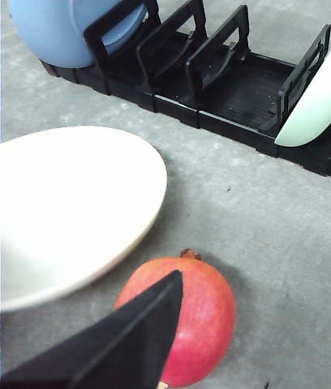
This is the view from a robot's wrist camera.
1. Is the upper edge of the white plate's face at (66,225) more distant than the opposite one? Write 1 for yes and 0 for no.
1
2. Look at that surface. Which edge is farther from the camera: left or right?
the left edge
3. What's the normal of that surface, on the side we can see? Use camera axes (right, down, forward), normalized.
(-0.28, -0.56, -0.78)
